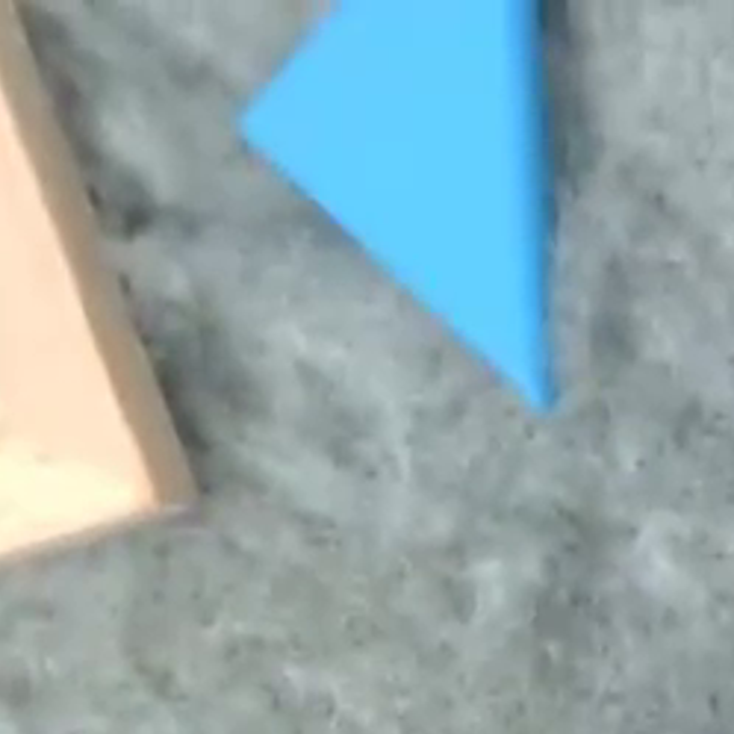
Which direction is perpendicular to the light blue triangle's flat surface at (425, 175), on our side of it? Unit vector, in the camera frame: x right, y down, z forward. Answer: x=-0.25, y=-0.11, z=-0.96
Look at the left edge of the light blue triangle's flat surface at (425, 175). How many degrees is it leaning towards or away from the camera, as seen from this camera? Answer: 12° away.
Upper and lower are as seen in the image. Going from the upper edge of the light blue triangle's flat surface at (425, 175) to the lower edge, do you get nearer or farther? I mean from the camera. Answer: Nearer.
